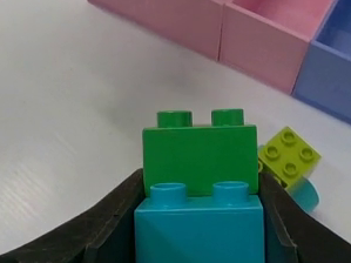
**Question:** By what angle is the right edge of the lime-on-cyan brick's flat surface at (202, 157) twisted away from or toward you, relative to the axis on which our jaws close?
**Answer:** 1 degree away from me.

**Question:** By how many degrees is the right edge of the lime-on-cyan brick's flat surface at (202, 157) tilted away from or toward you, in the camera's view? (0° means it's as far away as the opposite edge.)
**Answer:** 2 degrees toward me.

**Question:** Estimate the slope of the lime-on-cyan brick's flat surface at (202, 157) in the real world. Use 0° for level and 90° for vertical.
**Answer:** 28 degrees.

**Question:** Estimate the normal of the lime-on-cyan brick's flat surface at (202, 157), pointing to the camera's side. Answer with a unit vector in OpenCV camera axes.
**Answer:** [-0.09, -0.01, -1.00]

